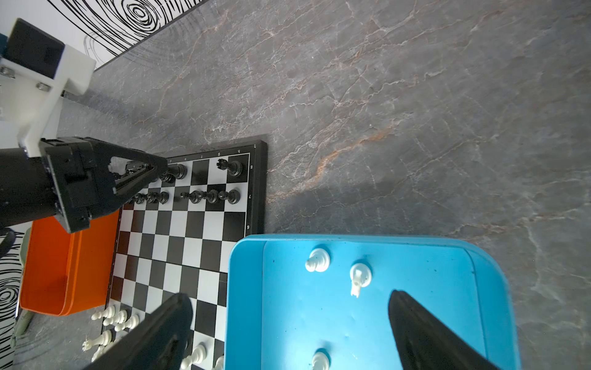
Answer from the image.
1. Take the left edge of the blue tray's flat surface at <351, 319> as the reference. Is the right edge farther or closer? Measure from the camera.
closer
